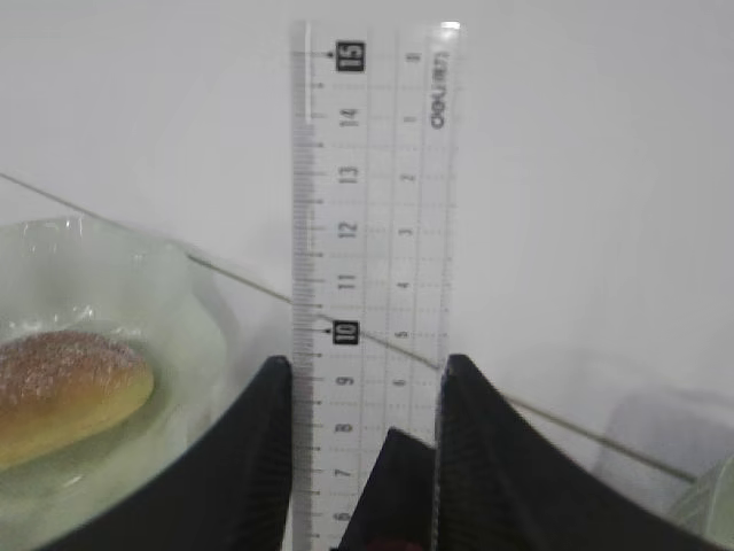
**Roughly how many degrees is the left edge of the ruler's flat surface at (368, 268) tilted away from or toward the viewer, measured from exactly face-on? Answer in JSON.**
{"direction": "toward", "degrees": 6}

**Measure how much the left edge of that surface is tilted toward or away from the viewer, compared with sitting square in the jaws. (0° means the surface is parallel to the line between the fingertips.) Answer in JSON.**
{"direction": "toward", "degrees": 4}

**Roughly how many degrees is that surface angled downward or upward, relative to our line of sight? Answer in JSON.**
{"direction": "down", "degrees": 16}

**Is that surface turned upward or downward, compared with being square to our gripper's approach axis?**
Up.

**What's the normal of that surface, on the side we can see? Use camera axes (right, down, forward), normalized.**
(0.09, 0.29, -0.95)

